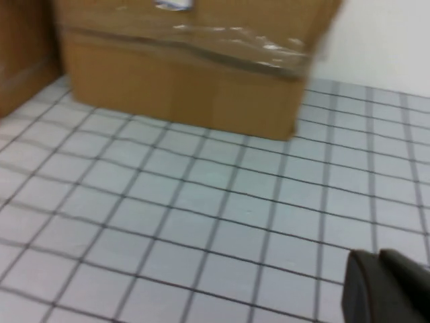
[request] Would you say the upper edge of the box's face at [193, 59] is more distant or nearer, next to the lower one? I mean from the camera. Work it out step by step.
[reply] Normal (right, down, forward): (-0.20, 0.70, -0.69)
Result: Nearer.
